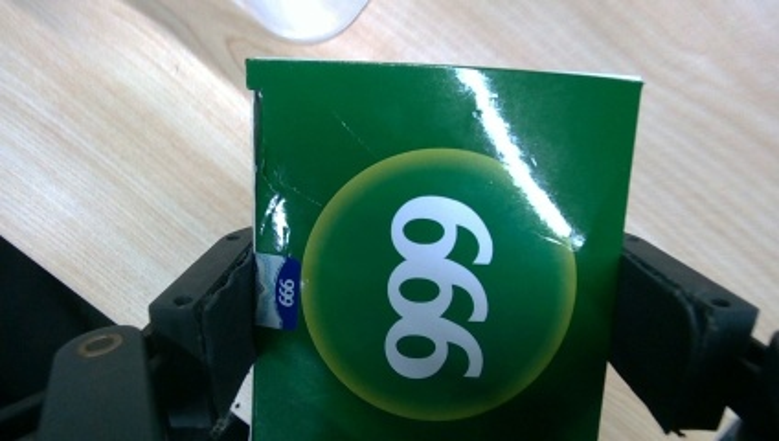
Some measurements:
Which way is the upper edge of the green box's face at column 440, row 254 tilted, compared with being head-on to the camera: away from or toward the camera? Toward
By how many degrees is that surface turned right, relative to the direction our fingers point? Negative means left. -2
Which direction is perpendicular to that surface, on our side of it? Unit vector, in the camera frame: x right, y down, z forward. x=-0.02, y=0.12, z=-0.99
